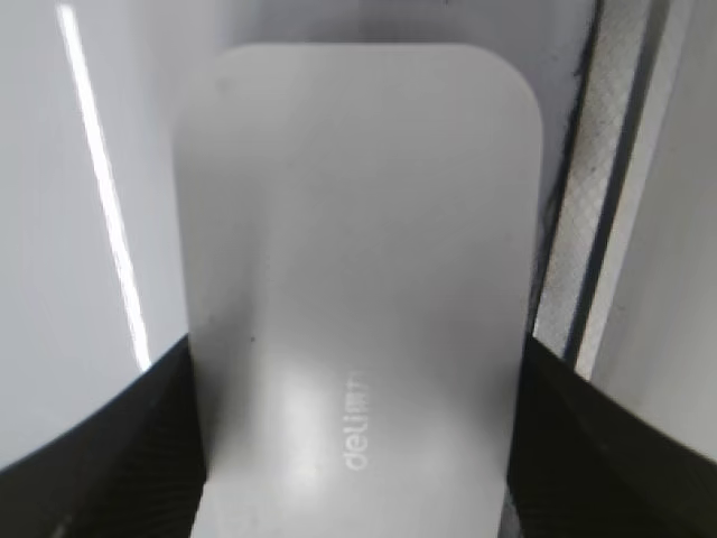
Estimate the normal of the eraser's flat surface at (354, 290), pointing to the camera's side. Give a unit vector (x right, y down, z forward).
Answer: x=0.00, y=0.28, z=-0.96
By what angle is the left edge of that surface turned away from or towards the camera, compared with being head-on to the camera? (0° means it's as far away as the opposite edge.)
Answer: 0°
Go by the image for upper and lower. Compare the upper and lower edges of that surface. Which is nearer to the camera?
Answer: the upper edge
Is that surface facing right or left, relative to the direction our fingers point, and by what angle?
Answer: 1° left
